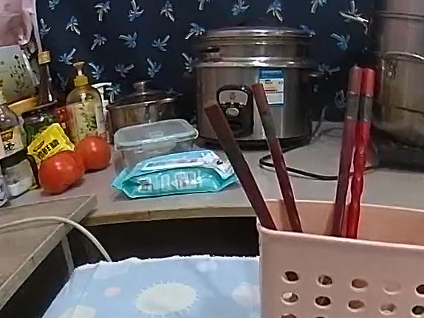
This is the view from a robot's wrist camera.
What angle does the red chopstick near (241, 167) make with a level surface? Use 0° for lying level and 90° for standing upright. 66°
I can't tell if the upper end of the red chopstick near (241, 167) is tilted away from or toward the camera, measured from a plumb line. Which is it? toward
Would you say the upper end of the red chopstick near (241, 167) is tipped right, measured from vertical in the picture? no
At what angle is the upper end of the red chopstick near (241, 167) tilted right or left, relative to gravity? 21° left
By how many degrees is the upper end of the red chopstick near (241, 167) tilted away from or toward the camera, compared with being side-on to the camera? 27° toward
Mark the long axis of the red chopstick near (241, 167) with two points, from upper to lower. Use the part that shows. (209, 104) and (271, 232)
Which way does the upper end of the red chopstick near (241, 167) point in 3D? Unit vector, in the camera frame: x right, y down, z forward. [-0.42, -0.81, -0.41]
